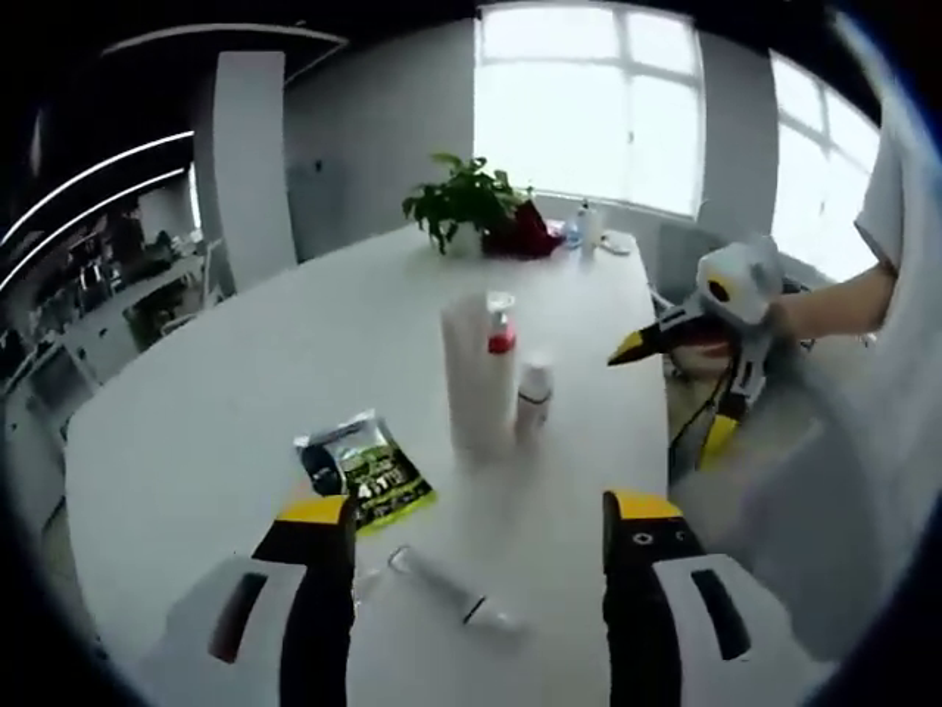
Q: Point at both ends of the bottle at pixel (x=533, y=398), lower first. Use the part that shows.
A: (x=526, y=438) and (x=540, y=358)
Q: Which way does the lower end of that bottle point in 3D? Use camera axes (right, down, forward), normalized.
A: [-0.05, 0.90, 0.44]
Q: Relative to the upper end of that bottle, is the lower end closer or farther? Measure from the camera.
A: Farther
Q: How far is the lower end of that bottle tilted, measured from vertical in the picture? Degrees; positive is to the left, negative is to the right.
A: 10
